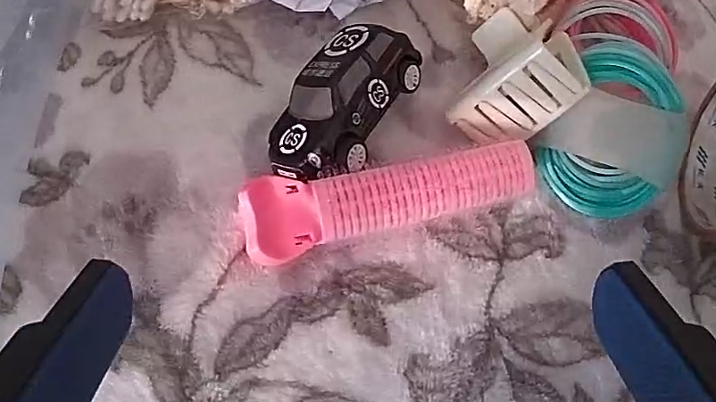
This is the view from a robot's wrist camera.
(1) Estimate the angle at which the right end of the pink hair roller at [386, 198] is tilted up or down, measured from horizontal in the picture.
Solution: 13 degrees up.
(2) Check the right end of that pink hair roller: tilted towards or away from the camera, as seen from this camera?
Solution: Away.
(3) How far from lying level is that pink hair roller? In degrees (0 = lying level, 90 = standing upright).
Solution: 0 degrees.
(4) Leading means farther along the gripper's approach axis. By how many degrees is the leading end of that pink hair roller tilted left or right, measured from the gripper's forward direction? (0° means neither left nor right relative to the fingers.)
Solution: 72 degrees right.
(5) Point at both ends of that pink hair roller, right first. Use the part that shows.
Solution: [532, 160] and [239, 231]
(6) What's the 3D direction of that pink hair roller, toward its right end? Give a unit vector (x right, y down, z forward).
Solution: [0.94, -0.22, 0.26]
